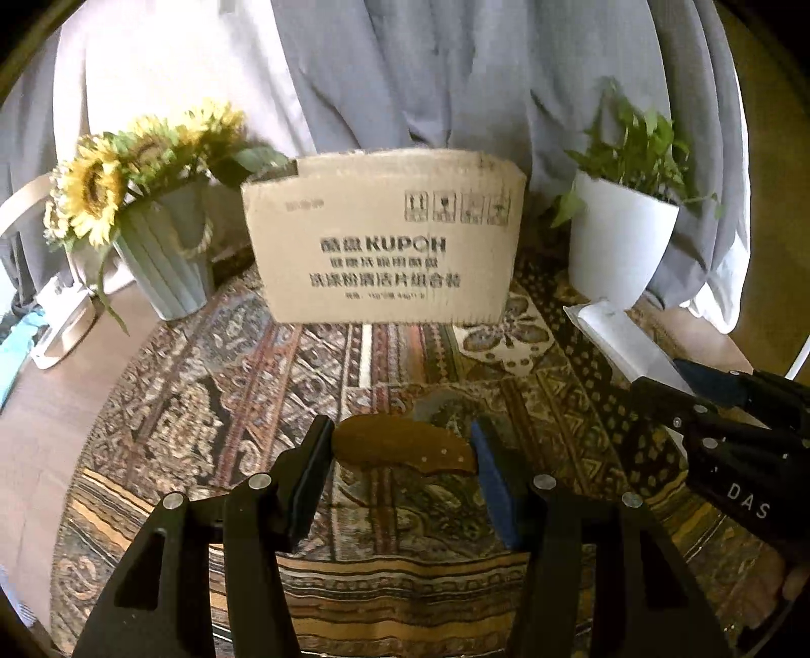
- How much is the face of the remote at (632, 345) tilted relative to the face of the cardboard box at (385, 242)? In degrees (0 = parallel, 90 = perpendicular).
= 81°
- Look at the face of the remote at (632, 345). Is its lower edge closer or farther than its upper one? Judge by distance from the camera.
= closer
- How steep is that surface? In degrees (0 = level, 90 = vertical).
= 11°
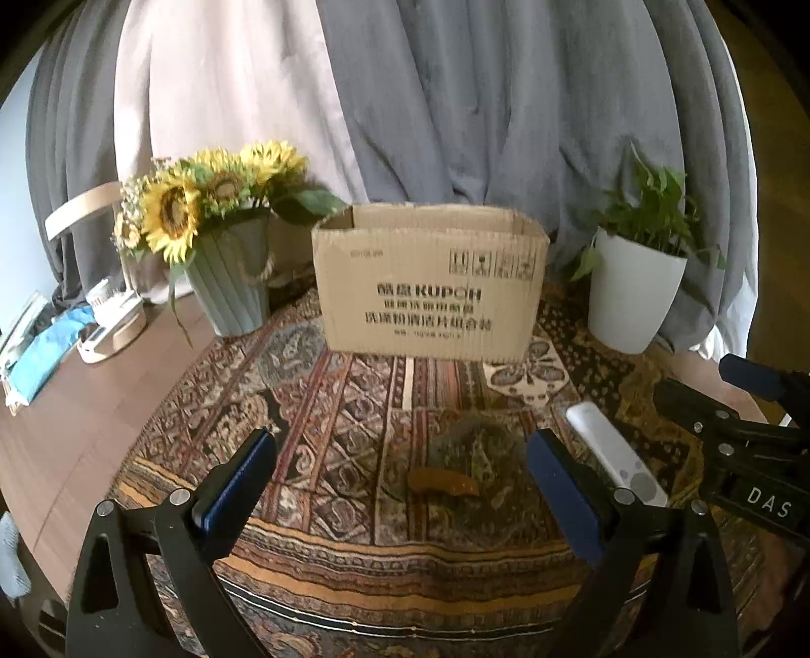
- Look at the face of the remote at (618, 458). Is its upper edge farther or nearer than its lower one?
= farther
